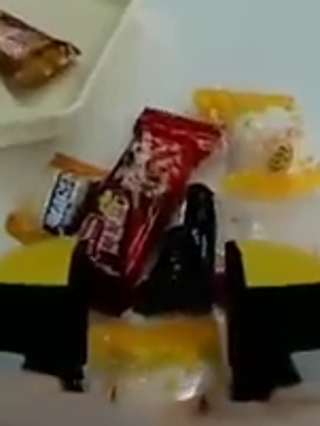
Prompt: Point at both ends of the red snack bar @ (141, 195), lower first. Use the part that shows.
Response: (95, 279) and (185, 110)

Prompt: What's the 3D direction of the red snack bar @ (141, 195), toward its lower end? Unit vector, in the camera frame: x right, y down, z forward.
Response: (-0.37, 0.78, -0.51)

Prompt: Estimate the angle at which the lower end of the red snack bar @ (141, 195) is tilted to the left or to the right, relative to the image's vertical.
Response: To the left by 28°.

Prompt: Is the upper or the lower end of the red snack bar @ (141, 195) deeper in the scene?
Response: The upper end.

